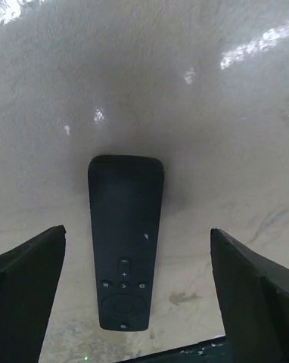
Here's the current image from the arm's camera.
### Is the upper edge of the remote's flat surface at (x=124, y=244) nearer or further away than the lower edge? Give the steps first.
Normal (right, down, forward): x=-0.05, y=0.56, z=-0.83
Result: nearer

